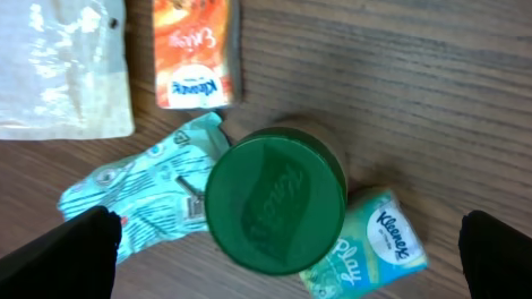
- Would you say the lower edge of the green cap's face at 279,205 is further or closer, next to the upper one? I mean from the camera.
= Further.
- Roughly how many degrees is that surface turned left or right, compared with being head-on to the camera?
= 11° left.
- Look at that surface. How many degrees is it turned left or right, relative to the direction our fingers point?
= 8° left.
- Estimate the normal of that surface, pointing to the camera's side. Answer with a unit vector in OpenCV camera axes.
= [-0.22, 0.14, -0.97]
